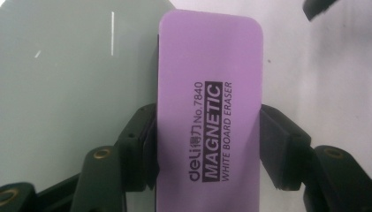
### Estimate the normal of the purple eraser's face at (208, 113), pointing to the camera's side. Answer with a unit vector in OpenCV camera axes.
(0.14, -0.01, -0.99)

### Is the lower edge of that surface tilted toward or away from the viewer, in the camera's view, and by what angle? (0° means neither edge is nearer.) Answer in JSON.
{"direction": "away", "degrees": 2}

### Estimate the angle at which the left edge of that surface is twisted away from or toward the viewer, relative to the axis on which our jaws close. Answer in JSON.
{"direction": "toward", "degrees": 9}

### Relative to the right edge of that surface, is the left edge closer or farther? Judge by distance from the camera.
Closer

